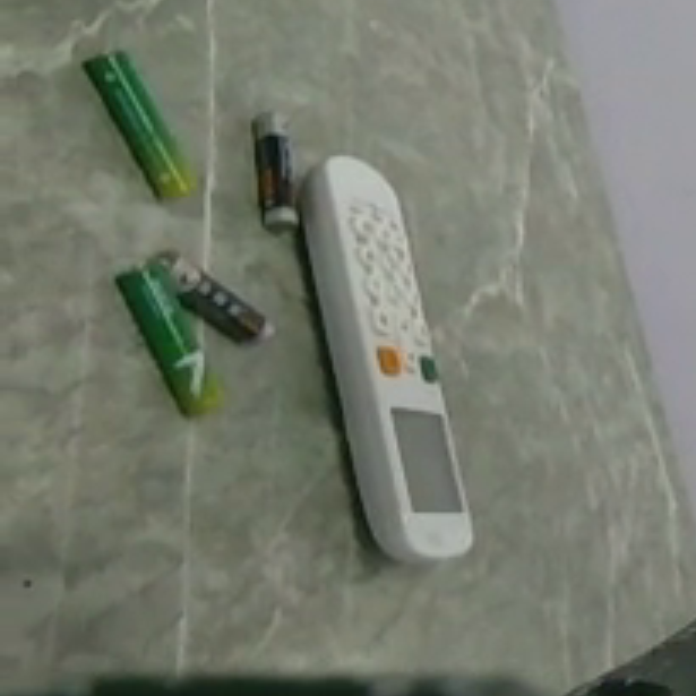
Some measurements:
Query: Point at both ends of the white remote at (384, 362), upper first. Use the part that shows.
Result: (338, 156) and (429, 564)
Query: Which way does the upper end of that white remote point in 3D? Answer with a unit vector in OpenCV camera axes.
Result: x=-0.19, y=-0.96, z=0.20
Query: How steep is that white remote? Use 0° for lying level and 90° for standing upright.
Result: 1 deg
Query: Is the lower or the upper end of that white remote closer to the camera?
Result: lower
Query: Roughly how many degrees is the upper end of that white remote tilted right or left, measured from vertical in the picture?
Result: left by 13 deg
